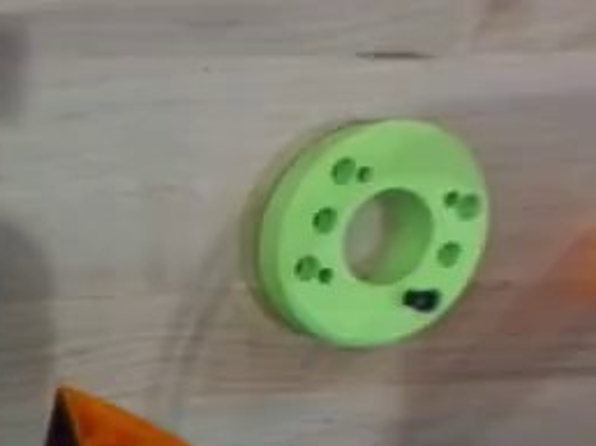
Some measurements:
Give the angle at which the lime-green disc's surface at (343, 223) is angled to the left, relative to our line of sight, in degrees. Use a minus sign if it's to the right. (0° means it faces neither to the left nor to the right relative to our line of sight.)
-34
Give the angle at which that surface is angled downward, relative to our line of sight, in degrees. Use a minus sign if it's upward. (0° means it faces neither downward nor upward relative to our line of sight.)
2
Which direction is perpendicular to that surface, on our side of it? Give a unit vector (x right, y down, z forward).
x=0.52, y=0.02, z=-0.85
